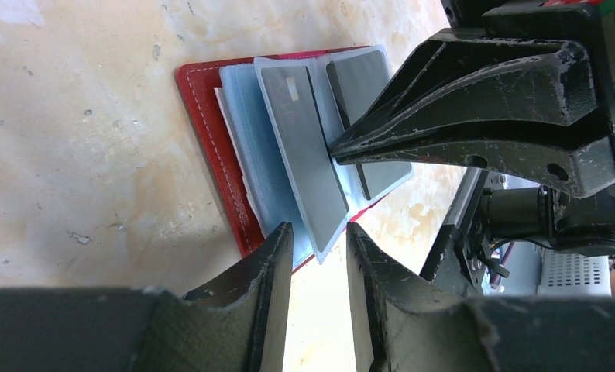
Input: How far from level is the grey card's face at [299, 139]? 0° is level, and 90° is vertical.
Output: 11°
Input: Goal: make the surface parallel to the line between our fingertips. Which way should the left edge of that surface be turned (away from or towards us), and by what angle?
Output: turn it 59° away from us
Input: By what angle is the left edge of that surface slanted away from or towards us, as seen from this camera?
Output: 58° towards us
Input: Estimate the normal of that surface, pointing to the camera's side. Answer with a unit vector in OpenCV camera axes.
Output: (0.84, -0.12, -0.53)
